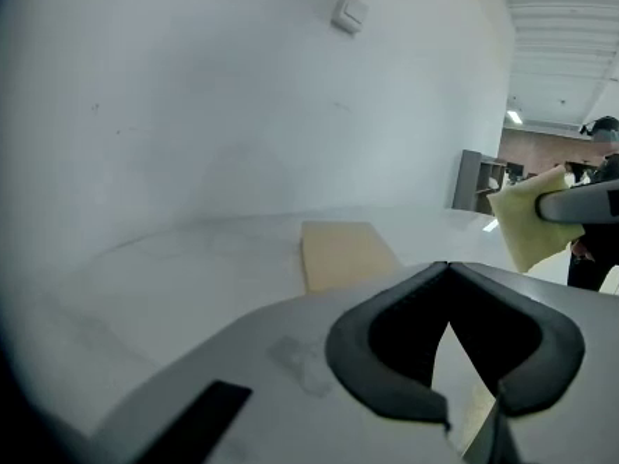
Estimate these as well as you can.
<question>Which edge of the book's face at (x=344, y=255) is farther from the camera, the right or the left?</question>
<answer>right</answer>
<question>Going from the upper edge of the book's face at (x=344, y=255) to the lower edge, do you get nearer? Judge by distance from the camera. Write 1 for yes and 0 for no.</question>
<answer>1</answer>
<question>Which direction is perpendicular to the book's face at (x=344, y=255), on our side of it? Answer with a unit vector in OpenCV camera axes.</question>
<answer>[0.07, -0.89, -0.46]</answer>
